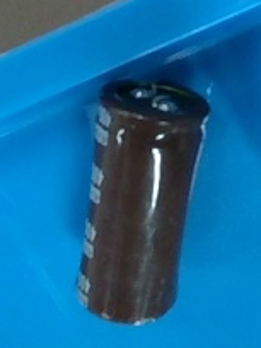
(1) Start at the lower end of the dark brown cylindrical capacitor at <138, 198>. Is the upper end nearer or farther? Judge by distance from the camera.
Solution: Nearer.
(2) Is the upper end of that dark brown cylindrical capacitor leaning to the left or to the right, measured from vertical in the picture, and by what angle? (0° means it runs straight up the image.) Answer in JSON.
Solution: {"direction": "right", "degrees": 5}
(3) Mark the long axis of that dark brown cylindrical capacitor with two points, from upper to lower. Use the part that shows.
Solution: <149, 82> and <126, 323>
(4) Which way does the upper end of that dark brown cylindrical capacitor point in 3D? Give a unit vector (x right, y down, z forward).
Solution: (0.08, -0.90, -0.43)
